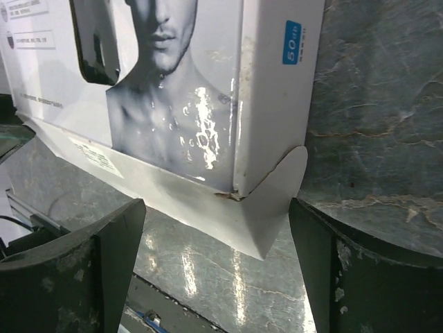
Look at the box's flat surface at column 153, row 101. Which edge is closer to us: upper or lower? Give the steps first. Normal (right, down, forward): x=-0.62, y=0.27, z=-0.74
Result: The upper edge.
